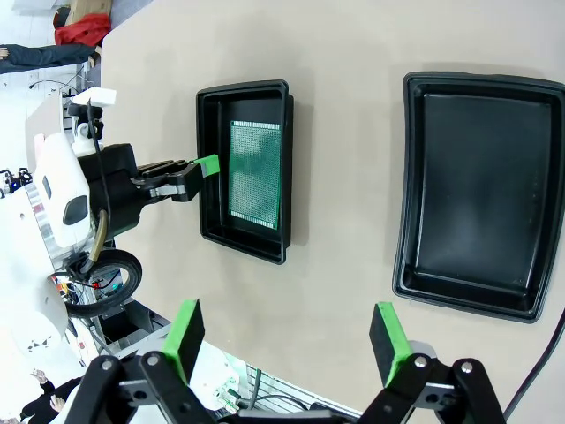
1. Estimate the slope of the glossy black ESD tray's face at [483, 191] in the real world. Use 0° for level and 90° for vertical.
0°.
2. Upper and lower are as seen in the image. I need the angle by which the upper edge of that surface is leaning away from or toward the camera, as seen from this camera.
8° toward.
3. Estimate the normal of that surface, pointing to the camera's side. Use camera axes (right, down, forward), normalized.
[-0.57, 0.21, -0.80]
